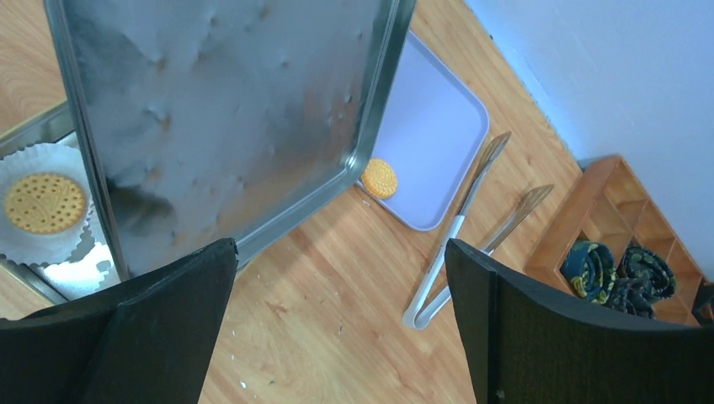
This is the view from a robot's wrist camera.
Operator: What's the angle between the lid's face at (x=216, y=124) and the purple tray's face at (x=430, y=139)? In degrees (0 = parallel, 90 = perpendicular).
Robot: 55 degrees
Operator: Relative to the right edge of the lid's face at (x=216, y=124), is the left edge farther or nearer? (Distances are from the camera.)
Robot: nearer
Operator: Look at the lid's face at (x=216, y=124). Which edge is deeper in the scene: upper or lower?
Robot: lower
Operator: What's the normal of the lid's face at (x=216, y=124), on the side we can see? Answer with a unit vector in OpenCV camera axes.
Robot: (0.72, 0.56, -0.42)
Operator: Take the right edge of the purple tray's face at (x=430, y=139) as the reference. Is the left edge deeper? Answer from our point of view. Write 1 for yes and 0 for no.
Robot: 0
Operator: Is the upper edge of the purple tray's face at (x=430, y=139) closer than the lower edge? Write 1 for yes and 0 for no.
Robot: 0
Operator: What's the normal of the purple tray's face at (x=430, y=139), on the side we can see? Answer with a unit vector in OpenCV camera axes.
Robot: (0.42, -0.18, -0.89)
